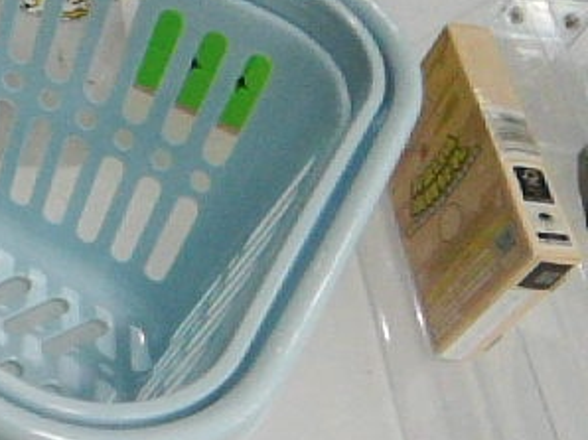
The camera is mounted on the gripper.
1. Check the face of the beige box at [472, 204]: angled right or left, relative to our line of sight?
Left.
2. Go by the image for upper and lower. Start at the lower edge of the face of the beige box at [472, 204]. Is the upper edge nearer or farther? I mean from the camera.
Farther.
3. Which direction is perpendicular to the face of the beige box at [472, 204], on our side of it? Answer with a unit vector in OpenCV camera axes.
(-0.90, -0.12, -0.41)
